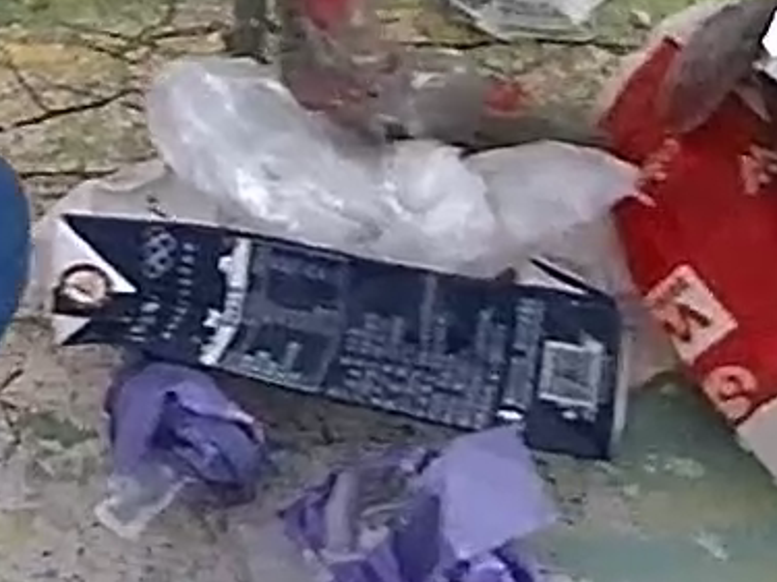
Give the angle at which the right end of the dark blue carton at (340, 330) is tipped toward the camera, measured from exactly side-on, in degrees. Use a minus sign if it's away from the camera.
16
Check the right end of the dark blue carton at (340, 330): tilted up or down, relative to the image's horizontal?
Down
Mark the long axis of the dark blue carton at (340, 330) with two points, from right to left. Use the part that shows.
(630, 383) and (56, 257)
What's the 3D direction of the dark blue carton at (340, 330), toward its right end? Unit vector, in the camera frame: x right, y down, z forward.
(0.95, 0.19, -0.23)
